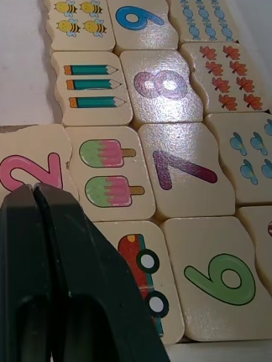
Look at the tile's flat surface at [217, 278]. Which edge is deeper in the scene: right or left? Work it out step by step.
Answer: Normal (right, down, forward): x=0.38, y=-0.34, z=-0.86
Result: the right edge
